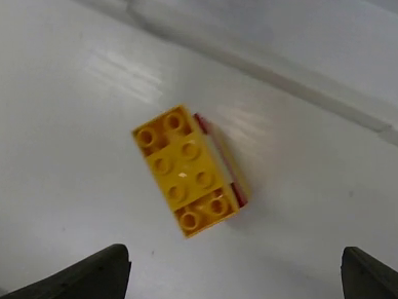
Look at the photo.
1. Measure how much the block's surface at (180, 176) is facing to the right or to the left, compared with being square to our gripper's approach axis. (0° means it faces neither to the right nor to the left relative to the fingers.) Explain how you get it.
Normal (right, down, forward): x=-0.19, y=-0.03, z=-0.98
Fingers: x=0.09, y=-0.67, z=0.73
Result: 5 degrees left
